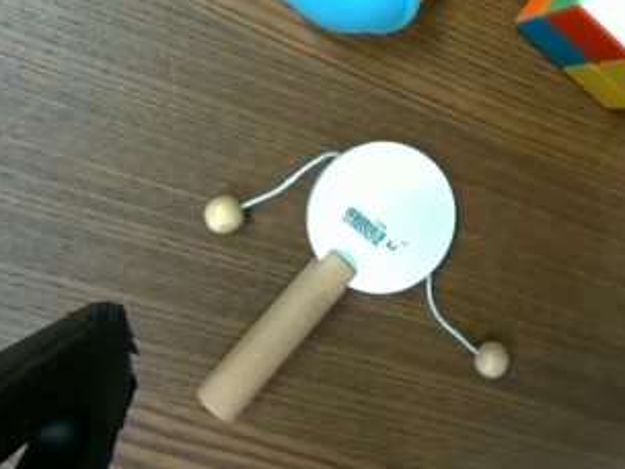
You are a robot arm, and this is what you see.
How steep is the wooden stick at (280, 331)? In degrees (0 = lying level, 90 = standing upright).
5 degrees.
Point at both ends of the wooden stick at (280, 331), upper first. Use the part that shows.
(344, 259) and (209, 411)
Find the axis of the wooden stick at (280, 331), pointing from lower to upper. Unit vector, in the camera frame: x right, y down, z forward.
(0.68, -0.74, 0.02)
